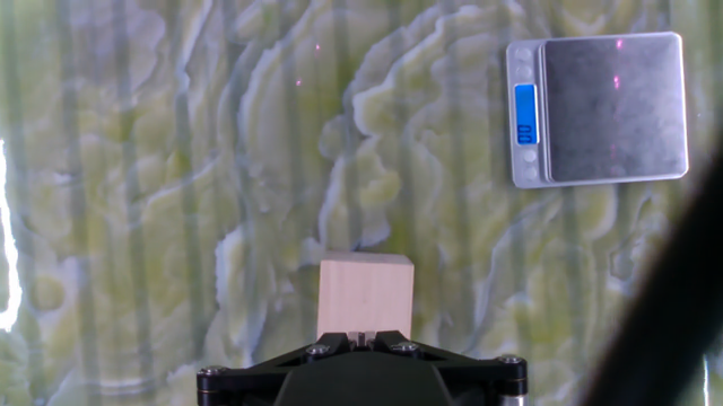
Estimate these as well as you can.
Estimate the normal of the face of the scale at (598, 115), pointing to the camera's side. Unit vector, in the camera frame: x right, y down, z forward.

x=-0.01, y=0.01, z=-1.00

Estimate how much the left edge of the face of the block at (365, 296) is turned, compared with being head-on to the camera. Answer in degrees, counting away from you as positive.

0

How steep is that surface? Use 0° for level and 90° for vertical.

1 degree.

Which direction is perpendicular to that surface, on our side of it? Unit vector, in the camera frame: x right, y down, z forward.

x=-0.01, y=-0.01, z=-1.00

